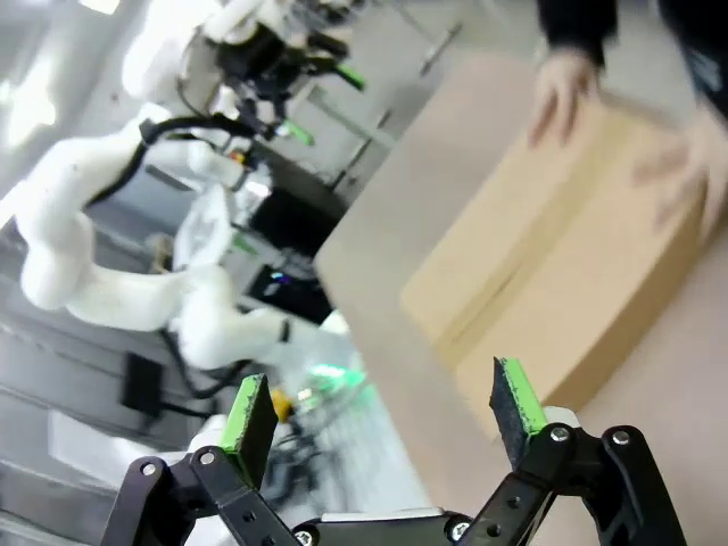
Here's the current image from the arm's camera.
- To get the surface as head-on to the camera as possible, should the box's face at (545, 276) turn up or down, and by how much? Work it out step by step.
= Normal (right, down, forward): (-0.73, -0.37, -0.58)
Result: turn it 24° down
